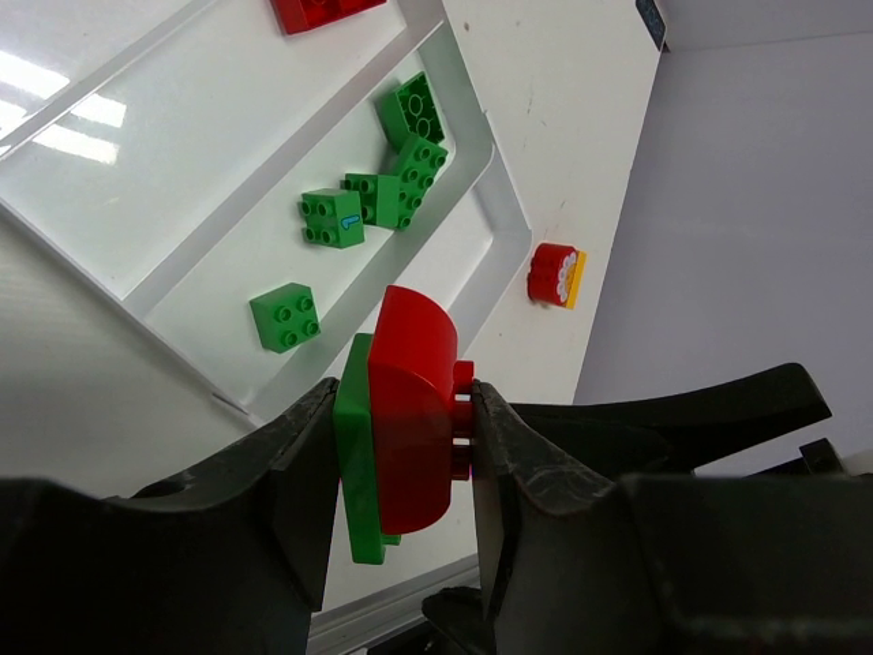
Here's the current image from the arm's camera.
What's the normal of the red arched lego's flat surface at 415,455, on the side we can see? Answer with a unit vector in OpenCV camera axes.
(0.00, 0.57, -0.82)
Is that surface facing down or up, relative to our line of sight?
down
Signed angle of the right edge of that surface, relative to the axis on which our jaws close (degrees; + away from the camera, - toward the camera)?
-1
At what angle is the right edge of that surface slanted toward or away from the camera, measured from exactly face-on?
3° toward the camera
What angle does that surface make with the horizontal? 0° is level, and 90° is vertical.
52°
